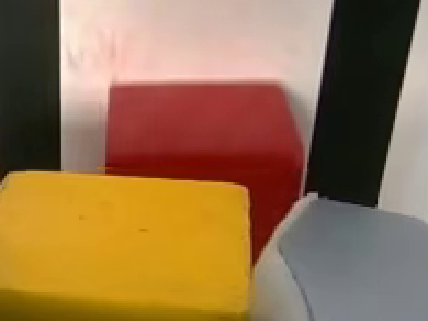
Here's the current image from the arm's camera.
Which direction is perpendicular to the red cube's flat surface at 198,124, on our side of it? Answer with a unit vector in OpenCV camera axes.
x=0.06, y=-0.88, z=-0.47
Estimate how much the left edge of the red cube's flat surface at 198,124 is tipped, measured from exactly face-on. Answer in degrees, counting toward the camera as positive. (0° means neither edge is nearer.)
6
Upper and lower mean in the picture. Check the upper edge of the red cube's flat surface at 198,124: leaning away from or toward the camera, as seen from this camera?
Away from the camera.
